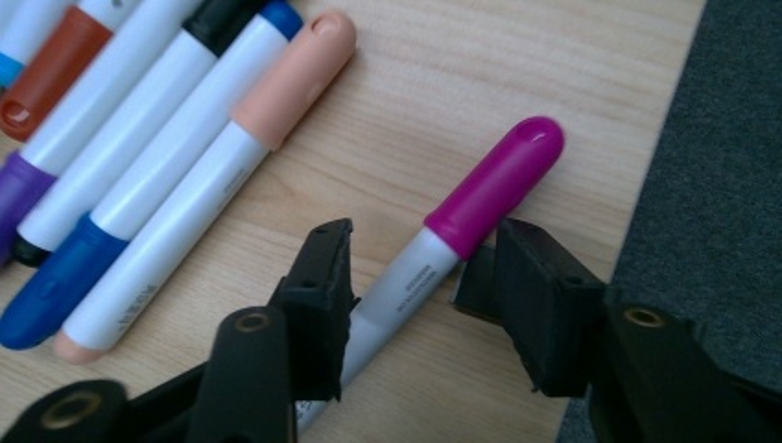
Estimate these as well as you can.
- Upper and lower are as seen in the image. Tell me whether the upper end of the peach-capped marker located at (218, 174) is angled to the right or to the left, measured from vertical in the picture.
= Right
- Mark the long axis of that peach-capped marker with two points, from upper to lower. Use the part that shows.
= (347, 17) and (68, 360)
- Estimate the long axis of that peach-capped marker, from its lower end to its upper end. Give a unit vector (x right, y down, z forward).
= [0.63, -0.78, 0.00]
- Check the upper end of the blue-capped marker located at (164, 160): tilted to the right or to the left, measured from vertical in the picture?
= Right
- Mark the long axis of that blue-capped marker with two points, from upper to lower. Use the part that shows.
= (290, 6) and (10, 347)
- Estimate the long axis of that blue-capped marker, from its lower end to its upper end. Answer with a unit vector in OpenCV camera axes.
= [0.62, -0.79, 0.04]
